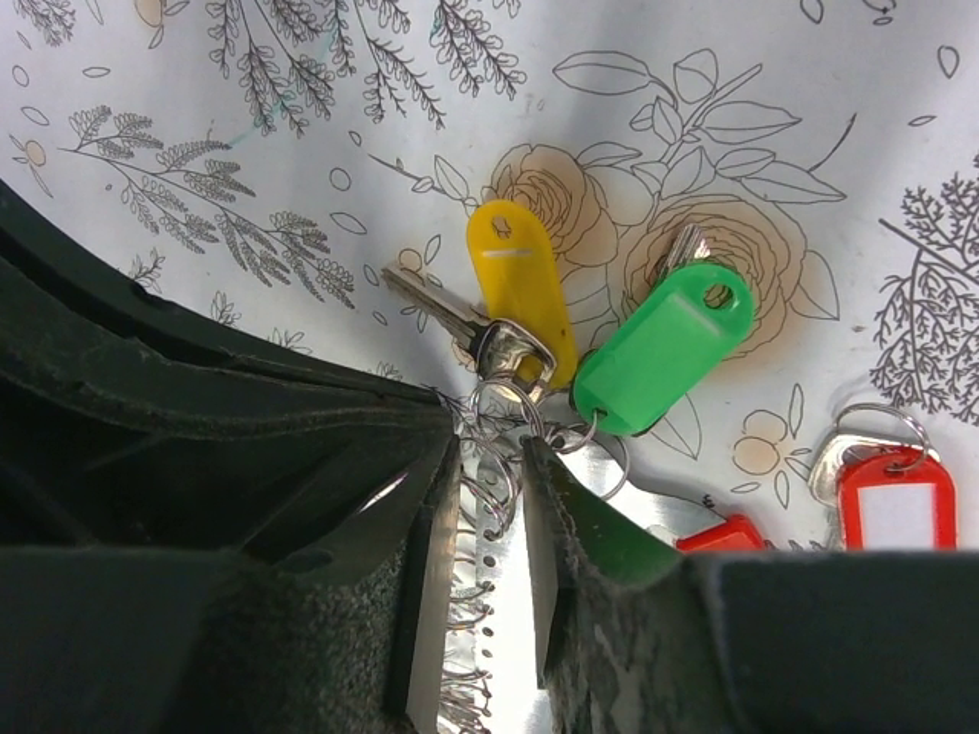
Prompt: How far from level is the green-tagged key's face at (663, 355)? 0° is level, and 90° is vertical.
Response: 5°

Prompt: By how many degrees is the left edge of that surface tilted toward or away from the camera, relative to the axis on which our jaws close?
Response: away by 20°

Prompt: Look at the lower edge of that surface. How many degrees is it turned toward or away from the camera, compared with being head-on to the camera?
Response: away by 16°

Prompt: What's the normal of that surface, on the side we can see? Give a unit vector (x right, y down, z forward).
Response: [-0.35, 0.29, -0.89]

